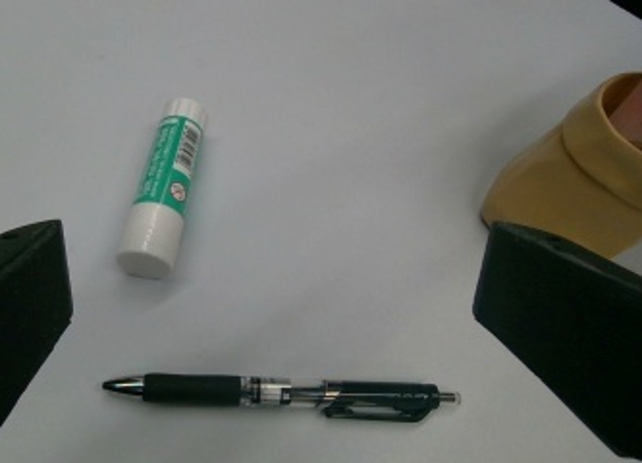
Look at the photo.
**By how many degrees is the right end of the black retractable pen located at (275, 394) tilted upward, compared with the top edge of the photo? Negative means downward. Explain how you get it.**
Ends: right (460, 406); left (103, 383)
Result: -4

